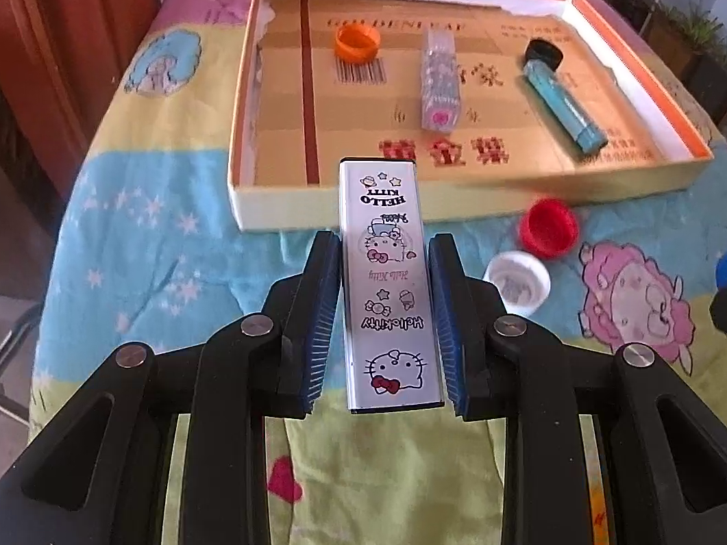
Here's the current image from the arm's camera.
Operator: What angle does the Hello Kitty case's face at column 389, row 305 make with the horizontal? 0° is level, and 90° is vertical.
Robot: 10 degrees
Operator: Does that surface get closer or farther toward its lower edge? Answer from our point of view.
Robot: closer
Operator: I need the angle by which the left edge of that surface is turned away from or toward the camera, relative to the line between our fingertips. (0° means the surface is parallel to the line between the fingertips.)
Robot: 7 degrees toward
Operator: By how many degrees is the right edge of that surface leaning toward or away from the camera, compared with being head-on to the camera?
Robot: 8 degrees away
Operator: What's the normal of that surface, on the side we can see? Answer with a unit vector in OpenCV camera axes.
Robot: (0.08, -0.27, -0.96)
